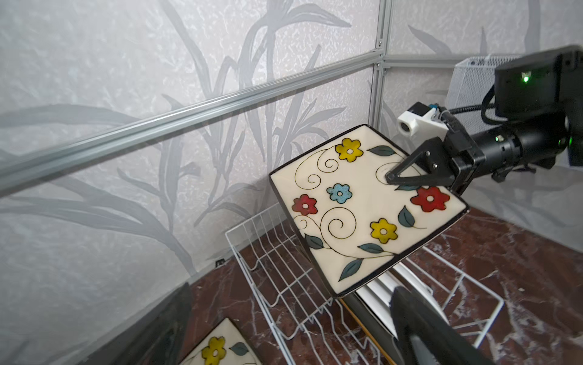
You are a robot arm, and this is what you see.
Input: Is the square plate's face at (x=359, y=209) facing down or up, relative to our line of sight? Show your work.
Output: Normal (right, down, forward): x=-0.22, y=-0.60, z=-0.77
Result: up
